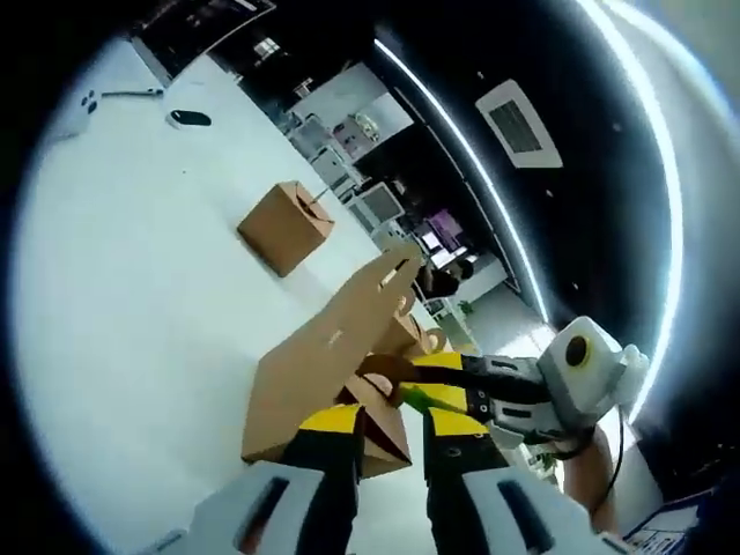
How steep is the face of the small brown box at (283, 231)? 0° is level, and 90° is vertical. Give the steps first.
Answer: Normal (right, down, forward): (0.01, 0.42, -0.91)
Up: (0.78, -0.57, -0.25)
Result: 90°
